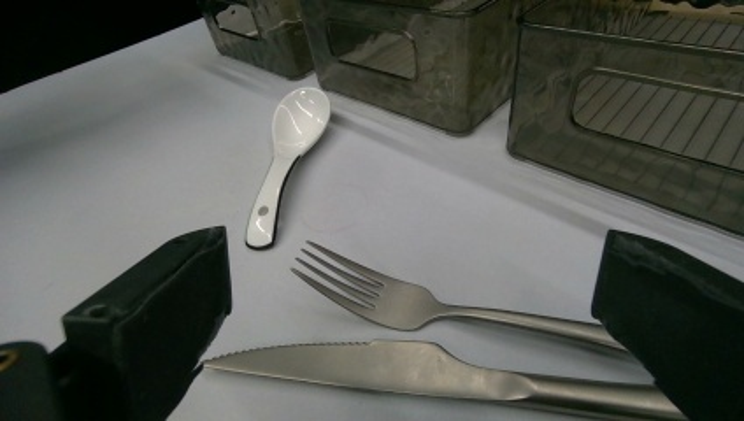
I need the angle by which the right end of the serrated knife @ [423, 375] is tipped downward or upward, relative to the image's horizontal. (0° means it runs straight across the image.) downward by 7°
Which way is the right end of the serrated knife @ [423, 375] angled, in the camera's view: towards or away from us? towards us
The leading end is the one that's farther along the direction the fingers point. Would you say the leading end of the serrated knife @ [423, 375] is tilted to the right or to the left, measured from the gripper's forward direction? to the left
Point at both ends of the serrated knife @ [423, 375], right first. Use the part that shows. [682, 404] and [208, 350]
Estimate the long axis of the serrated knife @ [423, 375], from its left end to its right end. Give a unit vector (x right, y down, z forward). (0.97, 0.00, -0.26)
